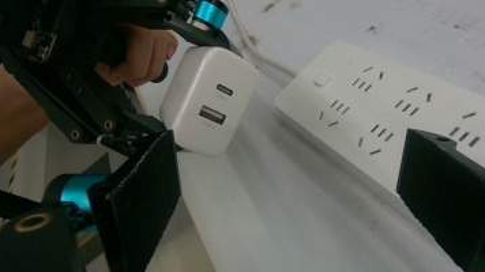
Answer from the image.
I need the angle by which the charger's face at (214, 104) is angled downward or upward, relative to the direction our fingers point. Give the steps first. Normal (right, down, forward): (0.24, 0.21, -0.95)
Fingers: (0.07, -0.22, 0.97)
Result: 0°
